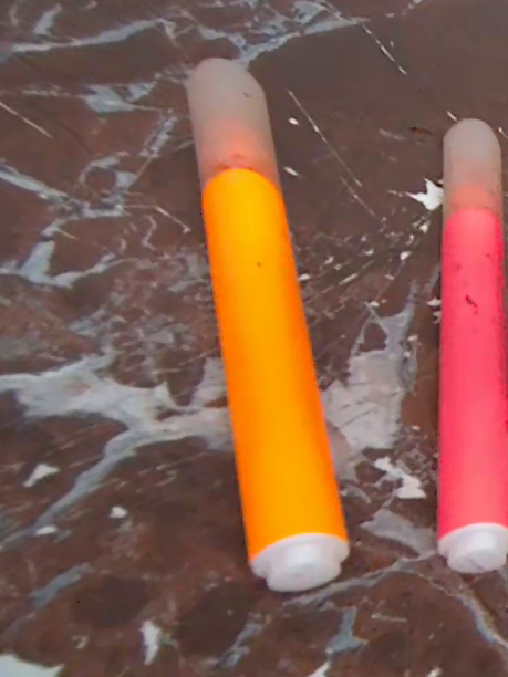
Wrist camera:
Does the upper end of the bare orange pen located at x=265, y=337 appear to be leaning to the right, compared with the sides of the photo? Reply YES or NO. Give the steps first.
Ends: upper x=217, y=58; lower x=307, y=588
Result: NO
